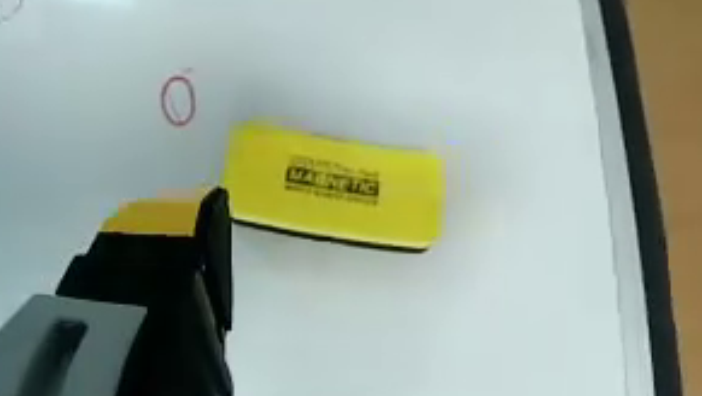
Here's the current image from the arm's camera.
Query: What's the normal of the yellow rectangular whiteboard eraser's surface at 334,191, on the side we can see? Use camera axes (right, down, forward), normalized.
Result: [0.04, -0.23, -0.97]
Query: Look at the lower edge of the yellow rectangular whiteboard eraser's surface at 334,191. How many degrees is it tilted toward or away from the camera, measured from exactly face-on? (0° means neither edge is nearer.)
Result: 14° toward the camera
